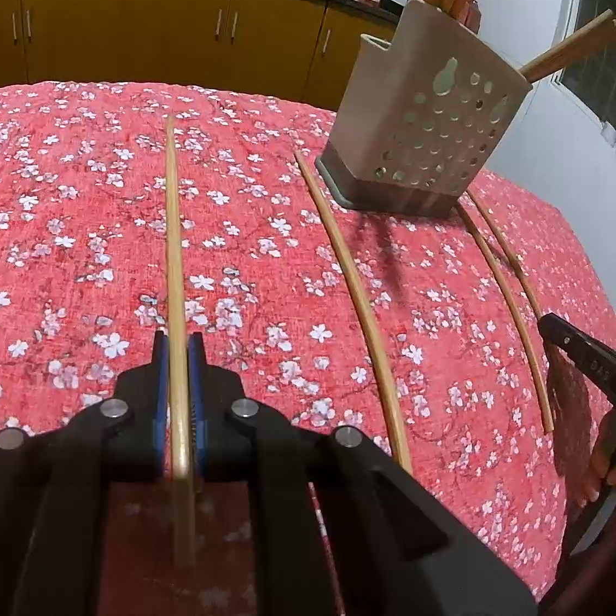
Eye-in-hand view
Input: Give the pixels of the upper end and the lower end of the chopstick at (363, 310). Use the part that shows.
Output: (294, 150) and (404, 476)
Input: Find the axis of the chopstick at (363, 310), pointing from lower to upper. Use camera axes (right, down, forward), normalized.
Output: (-0.24, -0.85, 0.46)
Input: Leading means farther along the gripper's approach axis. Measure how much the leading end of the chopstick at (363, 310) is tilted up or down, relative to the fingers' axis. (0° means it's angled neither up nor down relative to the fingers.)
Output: up by 36 degrees
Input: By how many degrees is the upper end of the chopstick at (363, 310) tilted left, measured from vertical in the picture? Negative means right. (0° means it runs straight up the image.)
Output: 19
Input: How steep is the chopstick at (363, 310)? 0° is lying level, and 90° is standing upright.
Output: 1 degree
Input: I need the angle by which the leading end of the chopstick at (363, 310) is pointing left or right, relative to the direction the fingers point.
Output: left by 1 degree
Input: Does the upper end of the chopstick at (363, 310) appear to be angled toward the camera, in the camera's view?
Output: no
